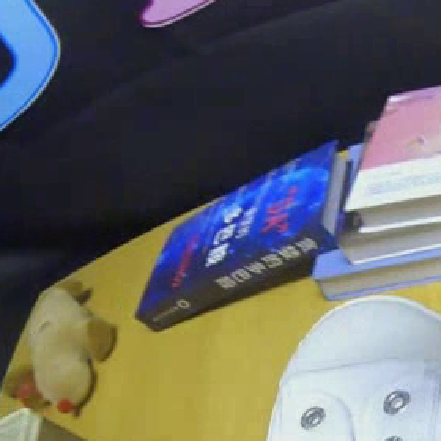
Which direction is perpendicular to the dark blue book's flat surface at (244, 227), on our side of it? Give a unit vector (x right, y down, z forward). x=-0.66, y=-0.66, z=-0.36
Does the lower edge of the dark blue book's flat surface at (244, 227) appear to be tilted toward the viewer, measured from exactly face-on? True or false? True.
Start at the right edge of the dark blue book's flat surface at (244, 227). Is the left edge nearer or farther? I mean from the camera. Farther.
